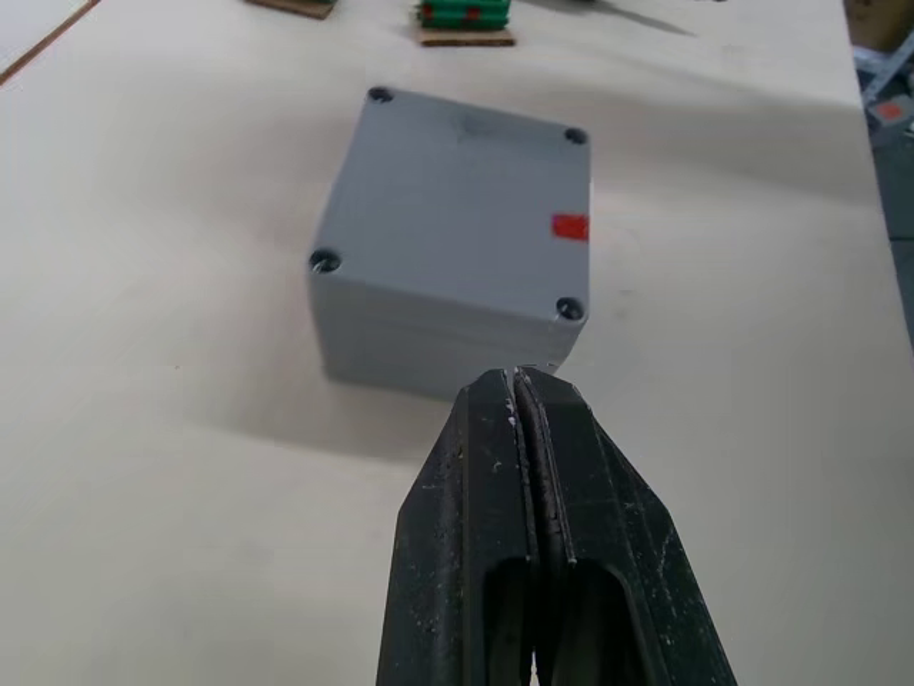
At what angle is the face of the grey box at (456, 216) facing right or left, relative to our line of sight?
Right by 11 deg.
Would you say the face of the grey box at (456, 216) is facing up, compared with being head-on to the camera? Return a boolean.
True
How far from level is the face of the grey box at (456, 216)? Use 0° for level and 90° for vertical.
1 deg.
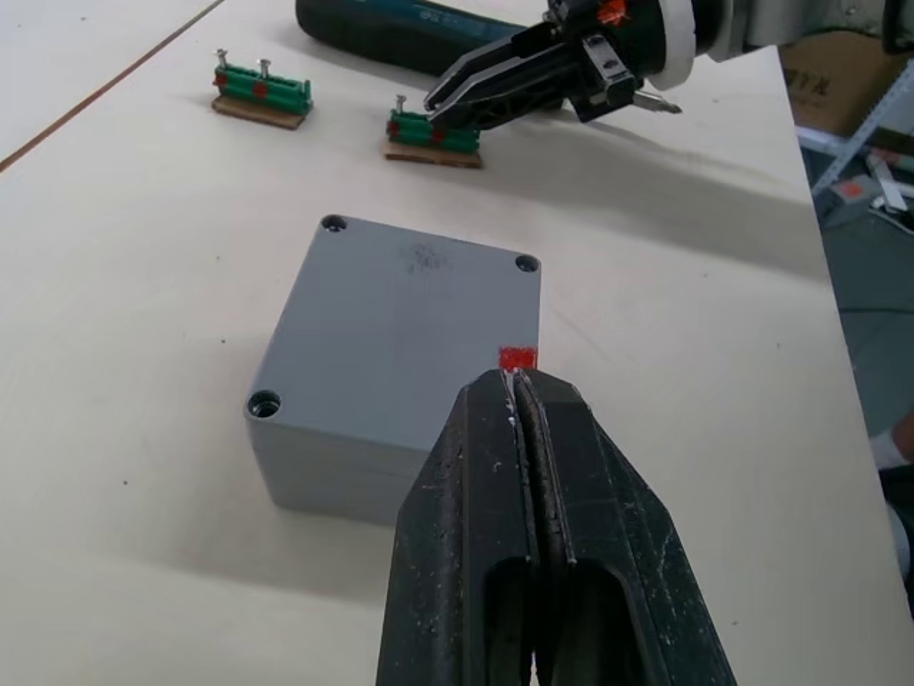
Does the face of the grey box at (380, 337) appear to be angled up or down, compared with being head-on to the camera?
Up.
